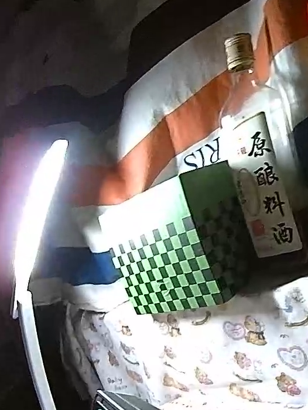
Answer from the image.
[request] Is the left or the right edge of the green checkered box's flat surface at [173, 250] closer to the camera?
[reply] the right edge
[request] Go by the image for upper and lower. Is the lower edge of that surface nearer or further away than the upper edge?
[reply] further away
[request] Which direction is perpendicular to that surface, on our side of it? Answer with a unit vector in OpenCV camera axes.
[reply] [-0.72, 0.26, -0.64]
